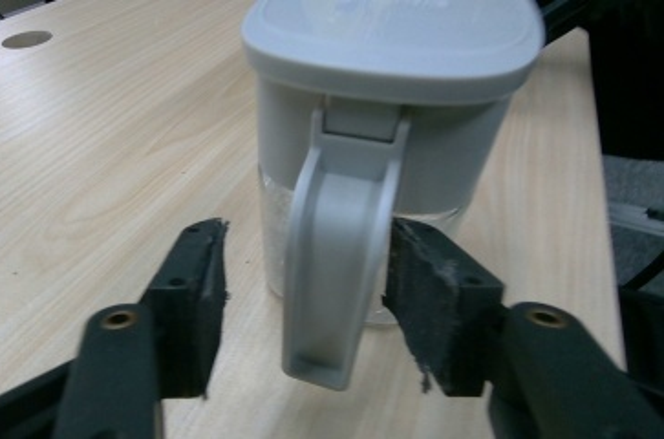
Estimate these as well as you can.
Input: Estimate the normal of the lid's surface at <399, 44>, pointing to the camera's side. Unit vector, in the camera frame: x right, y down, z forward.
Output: [0.09, -0.69, -0.72]
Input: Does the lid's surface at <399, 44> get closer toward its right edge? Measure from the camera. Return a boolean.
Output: False
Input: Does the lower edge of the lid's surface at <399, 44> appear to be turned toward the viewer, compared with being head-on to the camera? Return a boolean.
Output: True
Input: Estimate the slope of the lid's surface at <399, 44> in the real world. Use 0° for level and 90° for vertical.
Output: 2 degrees
